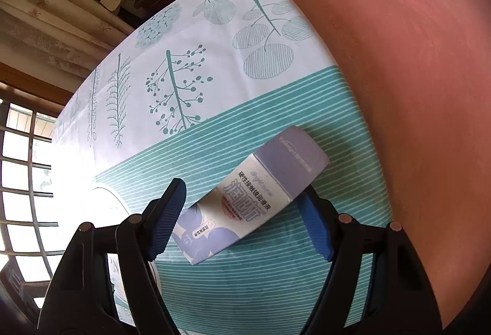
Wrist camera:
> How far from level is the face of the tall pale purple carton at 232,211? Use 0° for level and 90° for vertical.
1°
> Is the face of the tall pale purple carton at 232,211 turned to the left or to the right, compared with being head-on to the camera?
left
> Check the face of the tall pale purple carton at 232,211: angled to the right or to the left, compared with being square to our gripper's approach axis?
left
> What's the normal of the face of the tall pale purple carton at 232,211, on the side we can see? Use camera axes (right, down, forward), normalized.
x=-0.31, y=-0.02, z=-0.95
